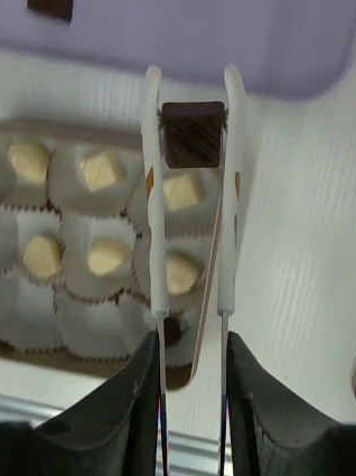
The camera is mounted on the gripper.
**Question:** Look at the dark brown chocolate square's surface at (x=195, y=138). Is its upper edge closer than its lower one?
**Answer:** Yes.

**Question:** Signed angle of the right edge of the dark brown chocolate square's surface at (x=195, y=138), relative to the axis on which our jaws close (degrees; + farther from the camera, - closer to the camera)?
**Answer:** -5

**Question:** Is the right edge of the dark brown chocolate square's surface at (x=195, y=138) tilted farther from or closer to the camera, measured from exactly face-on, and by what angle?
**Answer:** 5° closer.

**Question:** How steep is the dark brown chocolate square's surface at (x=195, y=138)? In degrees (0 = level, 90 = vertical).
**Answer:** 22°.

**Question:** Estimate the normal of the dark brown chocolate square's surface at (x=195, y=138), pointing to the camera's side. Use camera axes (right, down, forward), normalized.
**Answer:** x=-0.10, y=0.65, z=-0.75

